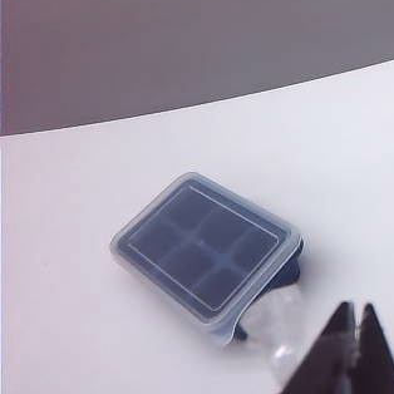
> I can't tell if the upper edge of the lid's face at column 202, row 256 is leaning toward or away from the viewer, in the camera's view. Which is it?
Away from the viewer
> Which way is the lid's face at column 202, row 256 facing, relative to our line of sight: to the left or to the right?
To the left
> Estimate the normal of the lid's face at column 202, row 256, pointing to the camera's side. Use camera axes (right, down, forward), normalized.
[-0.47, -0.62, -0.63]
